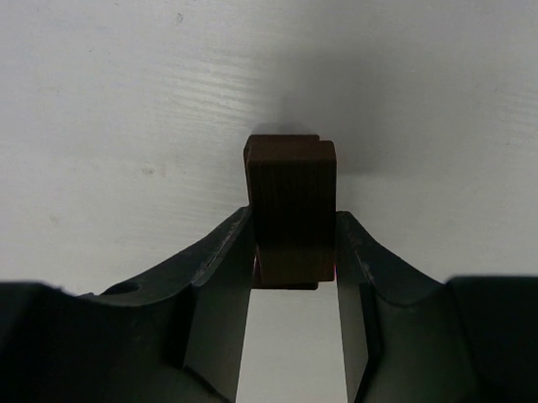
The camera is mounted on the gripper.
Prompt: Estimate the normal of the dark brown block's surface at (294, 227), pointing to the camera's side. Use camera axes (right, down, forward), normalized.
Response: (-0.09, 0.57, -0.82)

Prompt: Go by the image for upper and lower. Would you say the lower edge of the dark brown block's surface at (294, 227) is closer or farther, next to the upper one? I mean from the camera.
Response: farther

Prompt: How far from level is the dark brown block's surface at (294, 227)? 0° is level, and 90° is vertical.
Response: 2 degrees

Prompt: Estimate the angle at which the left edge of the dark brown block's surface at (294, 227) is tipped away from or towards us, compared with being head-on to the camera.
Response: away from us by 3 degrees

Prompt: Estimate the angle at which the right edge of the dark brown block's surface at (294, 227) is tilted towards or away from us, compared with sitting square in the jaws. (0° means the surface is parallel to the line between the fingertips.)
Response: 0 degrees

